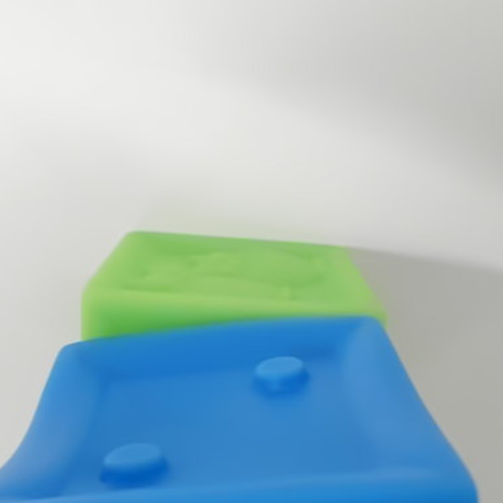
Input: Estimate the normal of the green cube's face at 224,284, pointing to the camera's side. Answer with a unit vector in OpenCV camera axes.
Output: x=0.08, y=-0.97, z=-0.25
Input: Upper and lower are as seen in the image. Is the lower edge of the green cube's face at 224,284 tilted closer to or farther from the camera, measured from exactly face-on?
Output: closer to the camera
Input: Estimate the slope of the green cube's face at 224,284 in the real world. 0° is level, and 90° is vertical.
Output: 88°
